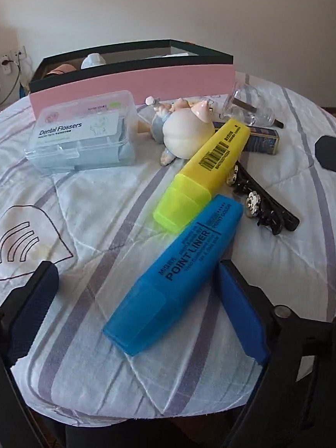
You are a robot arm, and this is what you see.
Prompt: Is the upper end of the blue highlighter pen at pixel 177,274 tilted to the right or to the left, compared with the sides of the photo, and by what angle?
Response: 38° right

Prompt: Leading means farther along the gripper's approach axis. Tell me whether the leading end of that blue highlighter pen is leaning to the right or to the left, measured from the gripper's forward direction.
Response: right

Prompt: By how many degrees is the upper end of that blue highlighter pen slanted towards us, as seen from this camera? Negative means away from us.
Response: -29

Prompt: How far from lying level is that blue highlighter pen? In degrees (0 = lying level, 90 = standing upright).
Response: 0°

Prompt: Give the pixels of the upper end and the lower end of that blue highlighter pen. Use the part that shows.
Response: 232,197 and 116,345

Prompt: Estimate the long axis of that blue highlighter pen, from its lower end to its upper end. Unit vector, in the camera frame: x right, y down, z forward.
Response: (0.56, -0.63, 0.54)

